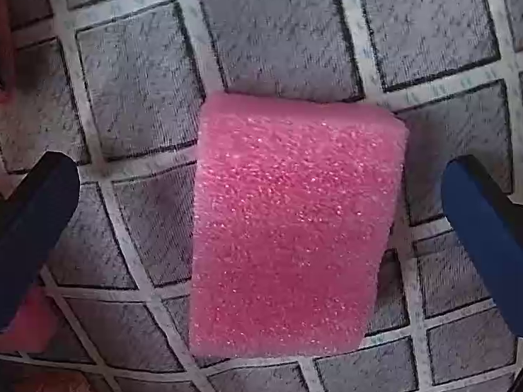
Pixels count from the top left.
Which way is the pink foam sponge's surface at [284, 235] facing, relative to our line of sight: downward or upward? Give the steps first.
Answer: Normal (right, down, forward): (-0.03, 0.37, -0.93)
Result: downward
